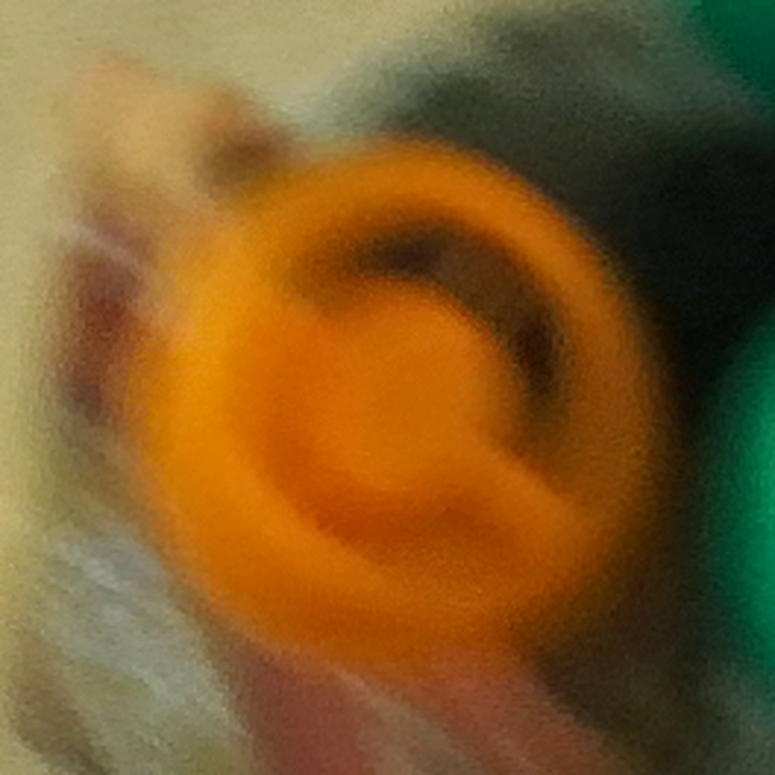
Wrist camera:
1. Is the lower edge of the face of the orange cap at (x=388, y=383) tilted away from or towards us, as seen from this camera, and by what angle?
towards by 8°
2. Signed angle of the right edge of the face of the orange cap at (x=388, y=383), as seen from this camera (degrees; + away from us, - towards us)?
9
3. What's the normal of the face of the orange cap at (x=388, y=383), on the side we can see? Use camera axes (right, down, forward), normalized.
[0.15, -0.14, -0.98]
